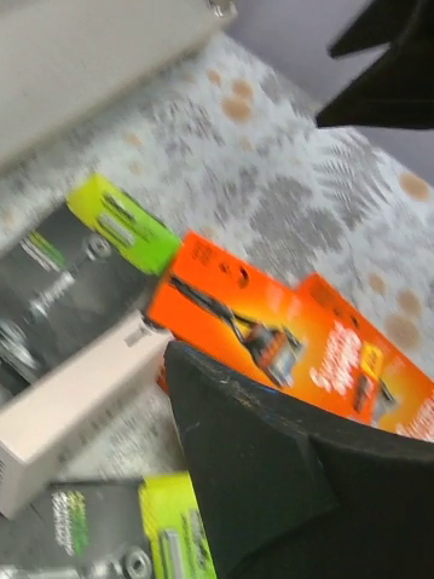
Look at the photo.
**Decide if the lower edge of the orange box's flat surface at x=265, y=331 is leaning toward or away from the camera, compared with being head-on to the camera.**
toward

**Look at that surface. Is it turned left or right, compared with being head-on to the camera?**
right

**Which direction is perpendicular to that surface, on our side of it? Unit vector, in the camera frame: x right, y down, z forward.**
x=0.50, y=-0.41, z=-0.76

